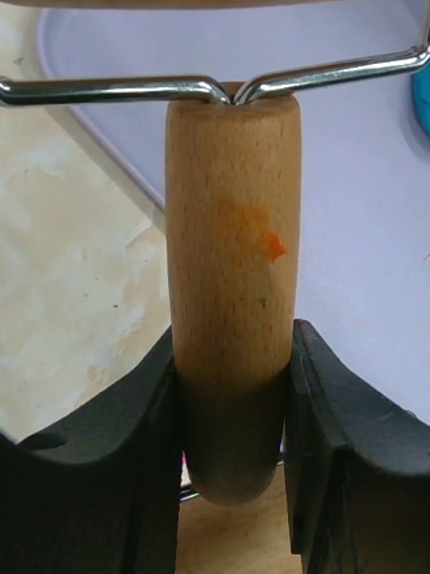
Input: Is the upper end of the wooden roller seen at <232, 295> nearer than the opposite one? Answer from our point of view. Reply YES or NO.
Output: YES
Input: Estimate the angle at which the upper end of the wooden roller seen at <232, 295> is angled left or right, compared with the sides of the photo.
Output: right by 2 degrees
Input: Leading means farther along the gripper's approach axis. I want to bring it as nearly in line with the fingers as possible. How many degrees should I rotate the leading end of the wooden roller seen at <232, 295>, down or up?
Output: turn it down by 64 degrees
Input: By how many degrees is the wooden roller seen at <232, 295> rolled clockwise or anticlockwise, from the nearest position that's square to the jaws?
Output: clockwise by 2 degrees
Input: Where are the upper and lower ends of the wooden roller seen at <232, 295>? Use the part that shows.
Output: <238, 95> and <225, 503>
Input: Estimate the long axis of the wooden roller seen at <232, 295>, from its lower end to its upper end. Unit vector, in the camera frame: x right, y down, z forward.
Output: x=0.02, y=-0.90, z=-0.44
